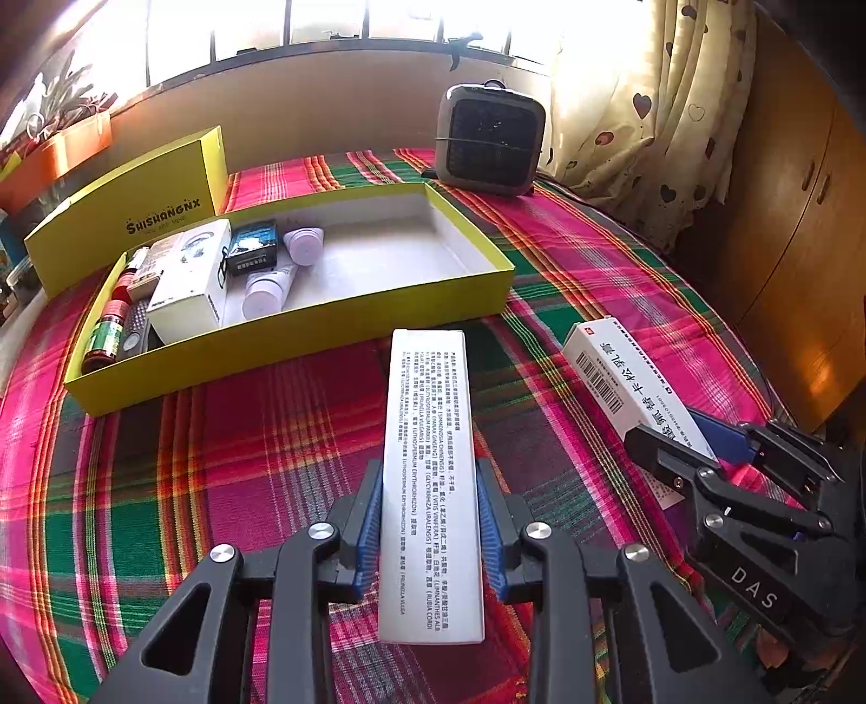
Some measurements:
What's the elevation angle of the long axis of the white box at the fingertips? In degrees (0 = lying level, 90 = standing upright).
3°
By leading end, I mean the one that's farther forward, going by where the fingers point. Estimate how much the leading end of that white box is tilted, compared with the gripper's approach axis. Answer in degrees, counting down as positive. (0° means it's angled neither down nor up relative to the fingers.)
-40
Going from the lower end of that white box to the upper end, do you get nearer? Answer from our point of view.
No
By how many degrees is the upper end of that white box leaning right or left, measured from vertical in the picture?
0°
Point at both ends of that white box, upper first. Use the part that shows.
column 430, row 329 and column 429, row 644
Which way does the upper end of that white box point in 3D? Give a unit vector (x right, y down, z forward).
x=0.00, y=-0.77, z=0.64
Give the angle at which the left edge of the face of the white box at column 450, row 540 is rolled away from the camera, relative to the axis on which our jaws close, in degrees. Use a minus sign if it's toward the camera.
1
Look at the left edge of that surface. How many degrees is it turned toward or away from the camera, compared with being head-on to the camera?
Toward by 3°
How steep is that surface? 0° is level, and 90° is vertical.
6°
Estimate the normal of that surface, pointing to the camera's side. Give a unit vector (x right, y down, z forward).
x=0.01, y=-0.63, z=-0.78
